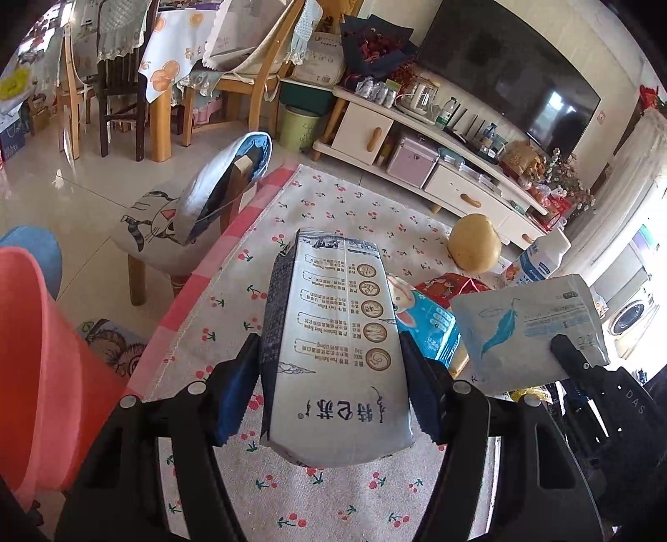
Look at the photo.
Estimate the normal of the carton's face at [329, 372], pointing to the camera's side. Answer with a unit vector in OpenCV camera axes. [0.23, -0.69, -0.68]
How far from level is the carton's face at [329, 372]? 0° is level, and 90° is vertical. 6°
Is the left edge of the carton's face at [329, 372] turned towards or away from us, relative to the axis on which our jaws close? towards us
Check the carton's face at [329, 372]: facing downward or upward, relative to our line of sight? upward
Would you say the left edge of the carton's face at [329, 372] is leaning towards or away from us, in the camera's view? towards us
